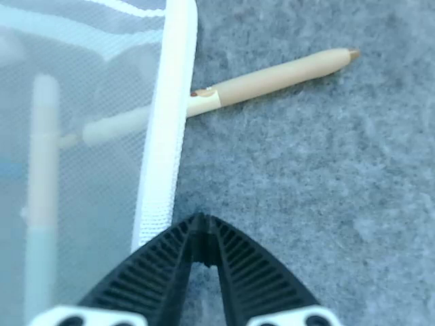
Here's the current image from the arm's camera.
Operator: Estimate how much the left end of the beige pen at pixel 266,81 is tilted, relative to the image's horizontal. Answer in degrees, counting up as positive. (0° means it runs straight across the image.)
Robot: -18
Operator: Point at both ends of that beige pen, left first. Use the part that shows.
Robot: 183,107 and 359,51
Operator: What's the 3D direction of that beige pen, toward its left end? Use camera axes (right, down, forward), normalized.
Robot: [-0.95, 0.30, 0.01]
